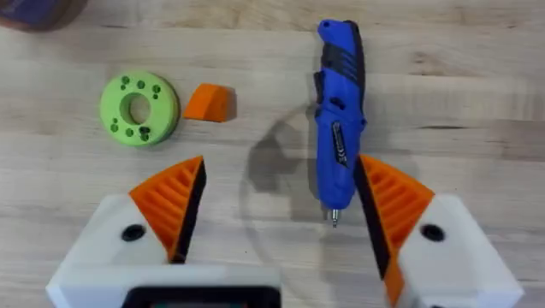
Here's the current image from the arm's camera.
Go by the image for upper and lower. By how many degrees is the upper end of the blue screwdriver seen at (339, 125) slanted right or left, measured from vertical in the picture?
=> right by 2°
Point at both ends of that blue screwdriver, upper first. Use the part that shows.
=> (343, 19) and (336, 227)
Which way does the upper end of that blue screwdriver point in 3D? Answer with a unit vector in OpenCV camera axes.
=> (0.03, -1.00, -0.02)
